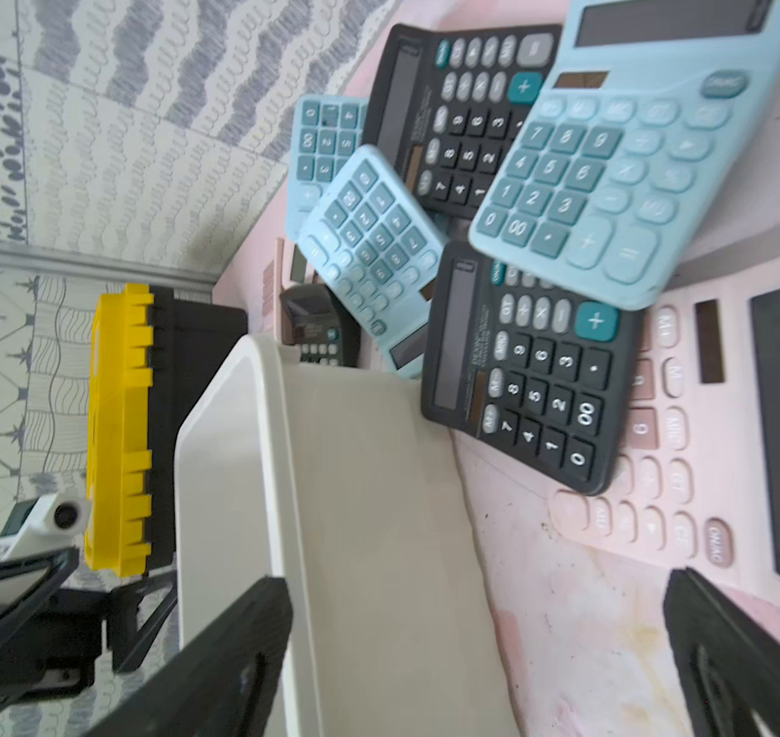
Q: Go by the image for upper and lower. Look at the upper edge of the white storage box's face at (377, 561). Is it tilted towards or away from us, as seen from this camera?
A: Away.
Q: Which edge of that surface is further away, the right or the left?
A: Right.
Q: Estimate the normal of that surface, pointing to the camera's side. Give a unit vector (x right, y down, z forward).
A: x=0.67, y=-0.41, z=-0.62
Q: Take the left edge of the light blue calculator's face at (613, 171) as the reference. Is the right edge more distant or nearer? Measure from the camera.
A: Nearer.
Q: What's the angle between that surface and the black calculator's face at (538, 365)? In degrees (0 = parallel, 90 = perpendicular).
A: 17 degrees.
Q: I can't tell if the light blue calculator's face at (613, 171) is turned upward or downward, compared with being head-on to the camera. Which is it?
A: Up.
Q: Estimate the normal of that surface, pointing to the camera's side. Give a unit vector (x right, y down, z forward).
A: x=-0.71, y=-0.26, z=-0.65
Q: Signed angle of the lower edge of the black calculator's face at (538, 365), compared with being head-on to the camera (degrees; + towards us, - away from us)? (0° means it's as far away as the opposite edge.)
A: 3
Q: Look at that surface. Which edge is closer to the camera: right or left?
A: Right.
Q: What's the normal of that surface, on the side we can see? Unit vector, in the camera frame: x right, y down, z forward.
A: x=-0.85, y=-0.04, z=-0.53
